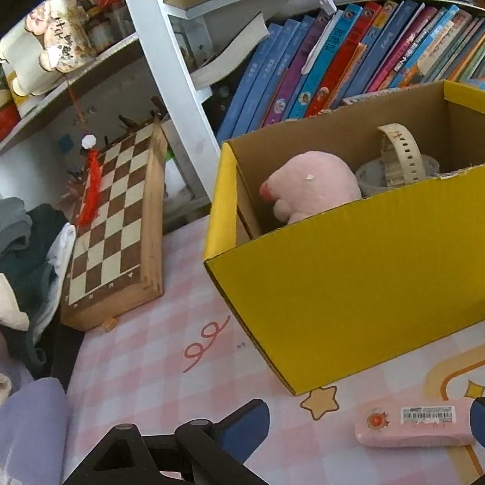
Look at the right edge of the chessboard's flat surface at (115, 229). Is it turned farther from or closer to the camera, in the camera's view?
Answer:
closer to the camera
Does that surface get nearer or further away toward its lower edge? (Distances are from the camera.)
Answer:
nearer
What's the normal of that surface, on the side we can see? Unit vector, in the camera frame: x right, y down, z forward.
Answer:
[-0.38, -0.48, -0.79]
